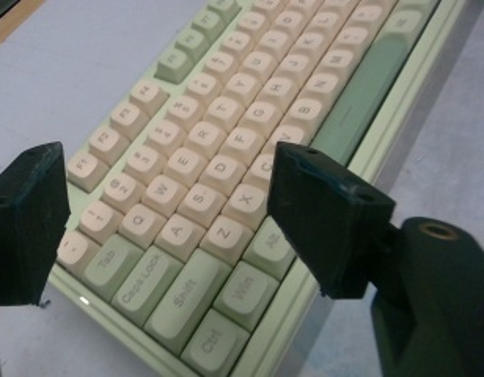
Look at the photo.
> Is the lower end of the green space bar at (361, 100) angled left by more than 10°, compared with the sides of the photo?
Yes.
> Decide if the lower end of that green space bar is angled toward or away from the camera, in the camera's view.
Toward.
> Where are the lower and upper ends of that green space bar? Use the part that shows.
(327, 156) and (401, 35)
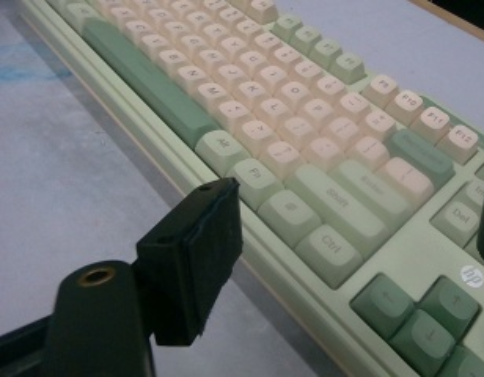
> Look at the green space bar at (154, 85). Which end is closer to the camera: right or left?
Right.
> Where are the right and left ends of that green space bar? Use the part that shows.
(206, 138) and (89, 21)
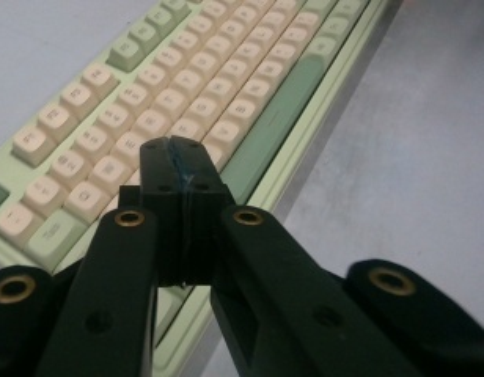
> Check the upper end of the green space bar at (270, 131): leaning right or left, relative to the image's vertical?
Right.
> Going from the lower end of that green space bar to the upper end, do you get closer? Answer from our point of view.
No.
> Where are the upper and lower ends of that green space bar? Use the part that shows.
(318, 56) and (227, 196)
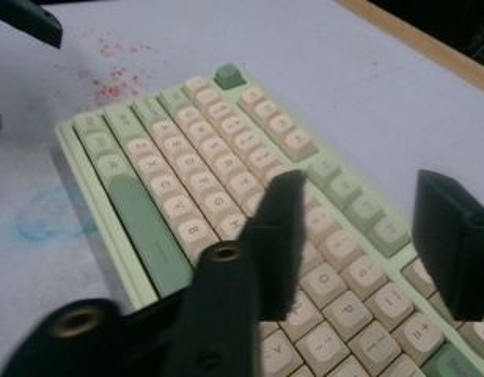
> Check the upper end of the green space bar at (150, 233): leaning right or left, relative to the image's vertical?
Left.
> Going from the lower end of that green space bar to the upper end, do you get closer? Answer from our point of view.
No.
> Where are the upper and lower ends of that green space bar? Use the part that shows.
(119, 176) and (180, 289)
